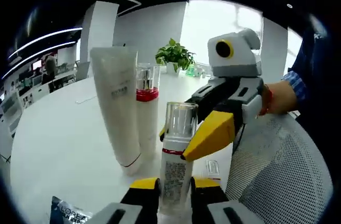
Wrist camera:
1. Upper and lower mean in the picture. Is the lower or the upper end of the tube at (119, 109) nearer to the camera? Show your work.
Ends: upper (116, 44); lower (134, 173)
Axis, lower to upper (right, down, forward): [0.08, -0.89, -0.45]
Result: the upper end
